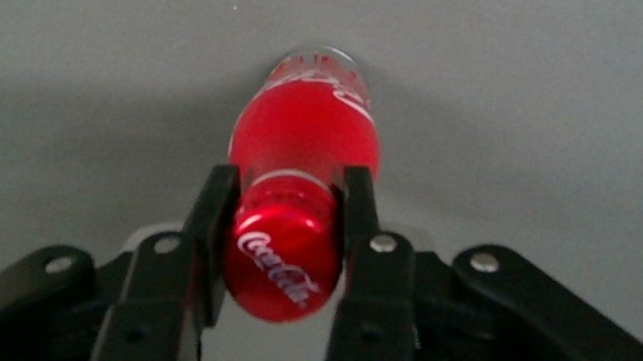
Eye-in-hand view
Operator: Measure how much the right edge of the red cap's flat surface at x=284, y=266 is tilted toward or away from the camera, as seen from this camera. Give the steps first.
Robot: Normal (right, down, forward): (0.01, 0.42, -0.91)
Result: 3 degrees toward
